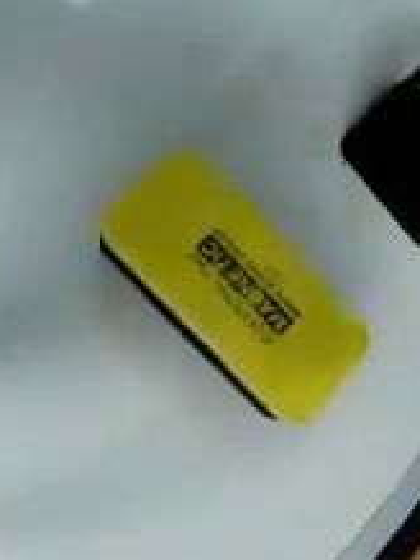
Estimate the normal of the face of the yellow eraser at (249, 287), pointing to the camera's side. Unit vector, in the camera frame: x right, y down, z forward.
x=0.27, y=-0.18, z=-0.95
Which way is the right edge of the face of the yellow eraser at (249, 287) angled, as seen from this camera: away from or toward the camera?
Away from the camera
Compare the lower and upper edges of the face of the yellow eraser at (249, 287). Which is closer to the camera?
The lower edge
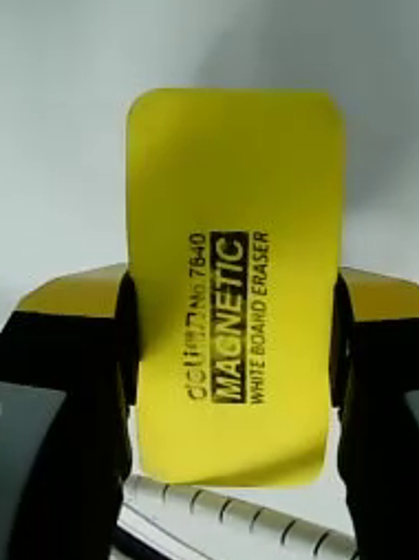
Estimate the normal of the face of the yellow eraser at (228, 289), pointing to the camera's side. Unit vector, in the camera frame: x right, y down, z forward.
x=-0.04, y=0.27, z=-0.96
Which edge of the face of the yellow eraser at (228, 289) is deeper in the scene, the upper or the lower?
The lower edge
